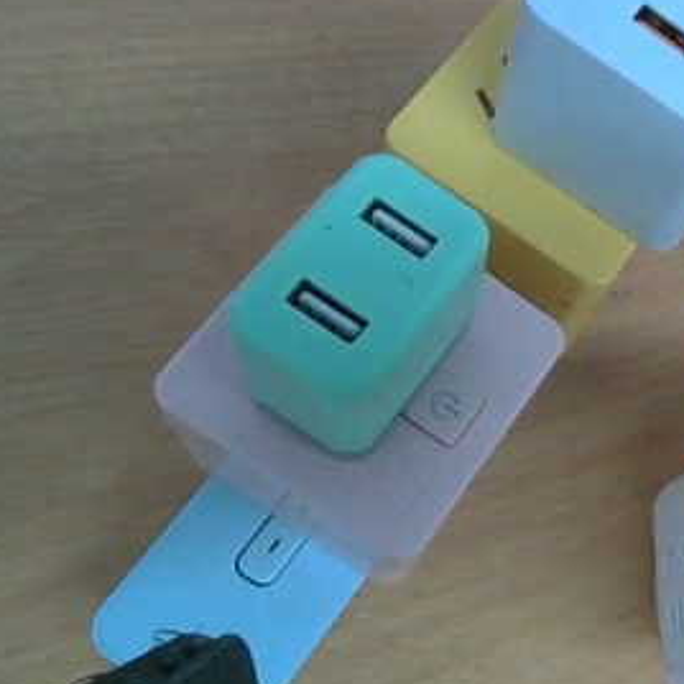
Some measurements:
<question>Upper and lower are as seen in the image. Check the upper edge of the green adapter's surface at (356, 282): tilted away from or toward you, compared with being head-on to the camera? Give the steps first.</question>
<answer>Normal (right, down, forward): [-0.01, -0.28, -0.96]
Result: away</answer>
